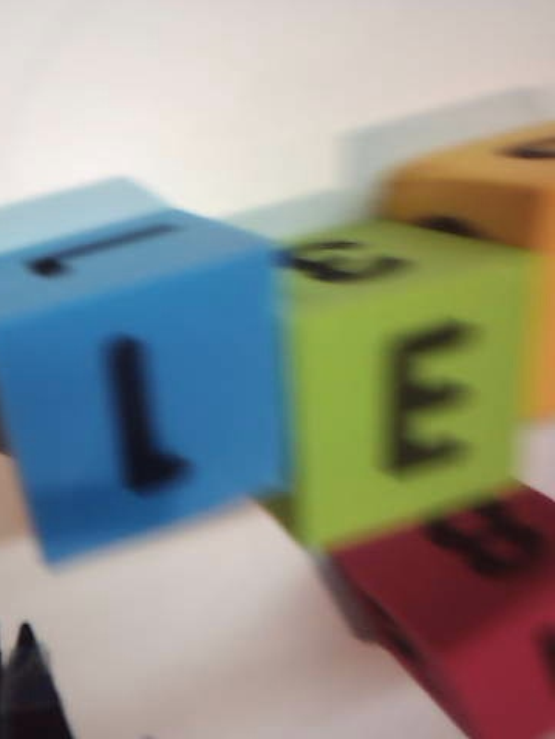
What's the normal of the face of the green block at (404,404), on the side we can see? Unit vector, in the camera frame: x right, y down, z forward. [0.47, 0.36, -0.81]
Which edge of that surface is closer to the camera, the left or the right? Left
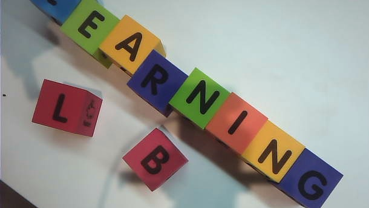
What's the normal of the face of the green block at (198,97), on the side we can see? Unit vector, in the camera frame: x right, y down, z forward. [-0.07, -0.19, -0.98]
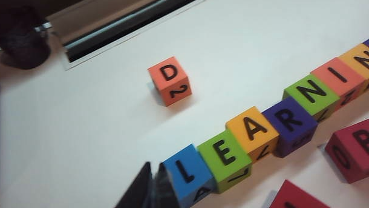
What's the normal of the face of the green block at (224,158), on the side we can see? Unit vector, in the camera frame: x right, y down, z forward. [-0.15, -0.52, -0.84]
